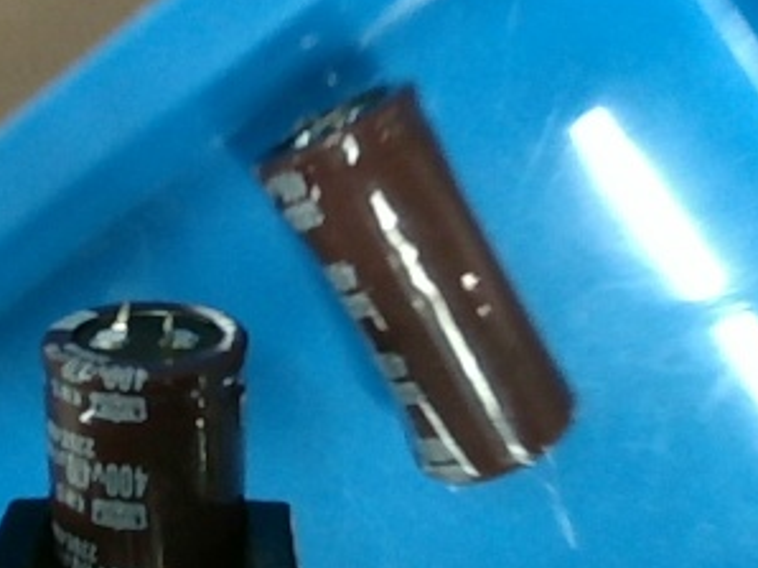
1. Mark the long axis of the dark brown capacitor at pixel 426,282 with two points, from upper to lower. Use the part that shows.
336,108 and 521,466
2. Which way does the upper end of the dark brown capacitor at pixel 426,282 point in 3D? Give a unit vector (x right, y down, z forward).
x=-0.44, y=-0.86, z=-0.27
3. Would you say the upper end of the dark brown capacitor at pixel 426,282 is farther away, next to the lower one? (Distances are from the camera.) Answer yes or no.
no
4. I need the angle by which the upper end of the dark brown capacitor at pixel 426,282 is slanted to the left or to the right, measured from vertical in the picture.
to the left by 27°
